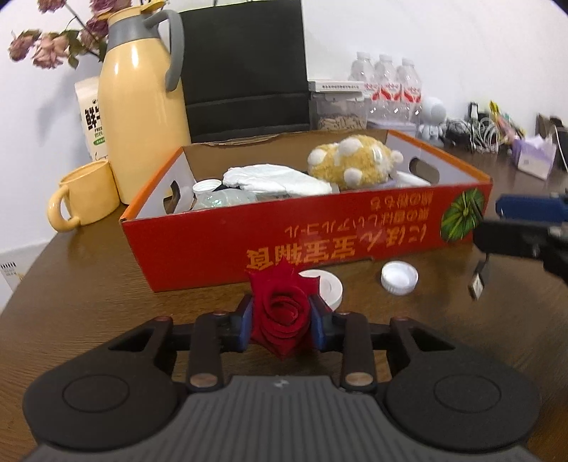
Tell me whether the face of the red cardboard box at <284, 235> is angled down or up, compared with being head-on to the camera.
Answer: down
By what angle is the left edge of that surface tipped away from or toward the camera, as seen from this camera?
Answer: 11 degrees toward
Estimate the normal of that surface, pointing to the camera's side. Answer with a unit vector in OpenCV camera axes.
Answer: (0.15, 0.57, -0.81)
